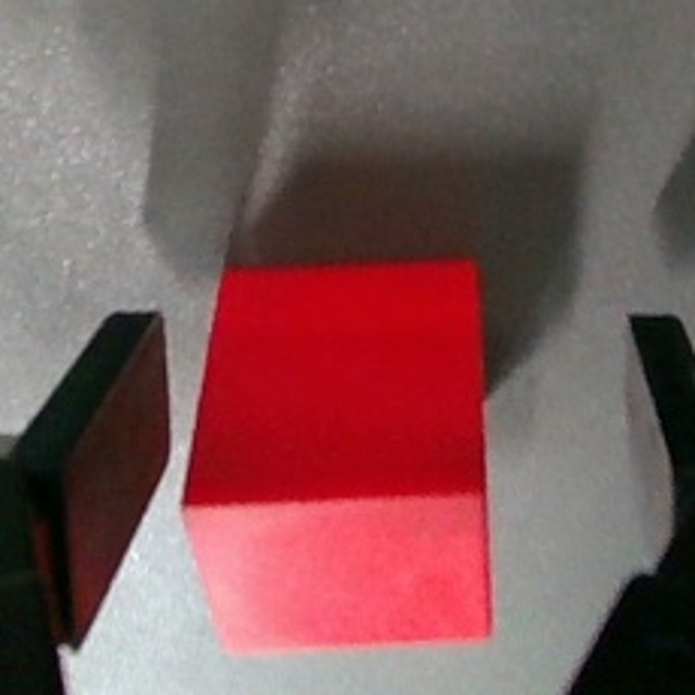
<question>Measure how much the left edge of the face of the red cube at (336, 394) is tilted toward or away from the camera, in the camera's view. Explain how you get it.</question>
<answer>Normal (right, down, forward): x=-0.11, y=-0.58, z=-0.80
Result: away by 8°</answer>
